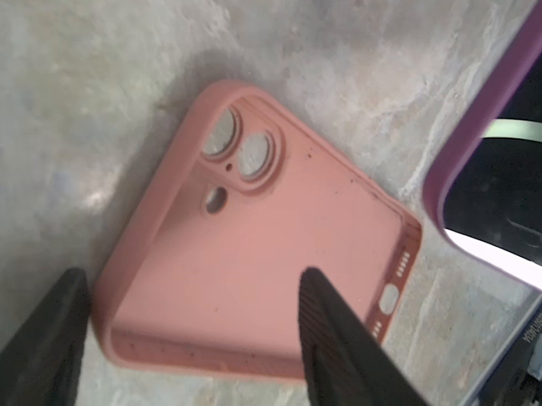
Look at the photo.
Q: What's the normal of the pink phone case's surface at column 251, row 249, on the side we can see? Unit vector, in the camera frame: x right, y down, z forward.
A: (0.69, 0.40, -0.60)
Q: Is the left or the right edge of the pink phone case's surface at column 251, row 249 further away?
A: the right edge
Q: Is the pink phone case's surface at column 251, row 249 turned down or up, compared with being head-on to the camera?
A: down
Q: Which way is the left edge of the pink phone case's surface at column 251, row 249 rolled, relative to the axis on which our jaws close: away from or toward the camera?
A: toward the camera
